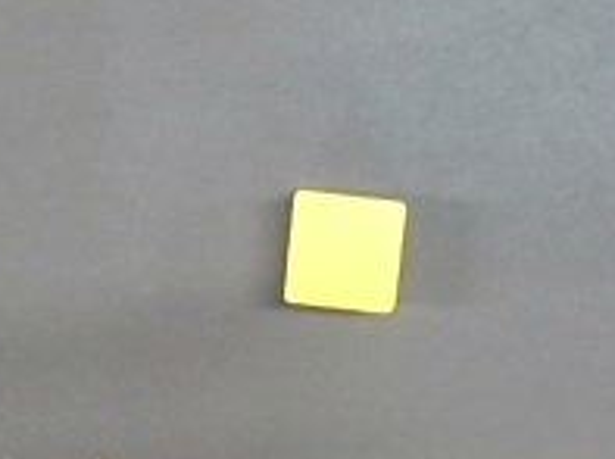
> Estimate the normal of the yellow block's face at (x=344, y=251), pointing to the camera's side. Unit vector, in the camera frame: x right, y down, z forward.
[-0.07, 0.04, -1.00]
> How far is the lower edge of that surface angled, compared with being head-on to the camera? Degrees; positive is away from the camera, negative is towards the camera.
3
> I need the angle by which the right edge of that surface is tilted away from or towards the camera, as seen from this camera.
2° towards
